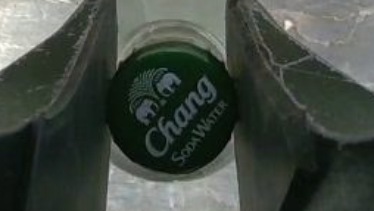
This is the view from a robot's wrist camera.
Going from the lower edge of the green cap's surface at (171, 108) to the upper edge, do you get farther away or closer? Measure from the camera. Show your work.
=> Normal (right, down, forward): x=0.03, y=0.15, z=-0.99
Result: closer
